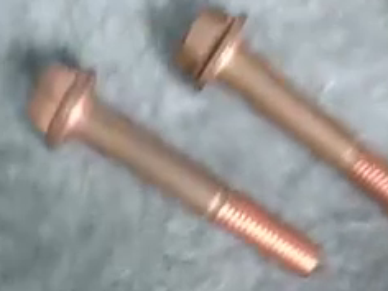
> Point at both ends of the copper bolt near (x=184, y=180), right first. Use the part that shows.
(x=318, y=264) and (x=35, y=86)
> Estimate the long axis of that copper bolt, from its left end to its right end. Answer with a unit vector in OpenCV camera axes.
(0.85, 0.52, 0.07)
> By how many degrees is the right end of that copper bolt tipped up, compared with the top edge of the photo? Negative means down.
-32
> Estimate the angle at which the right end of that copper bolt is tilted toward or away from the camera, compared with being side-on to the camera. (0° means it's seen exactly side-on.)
Away by 5°
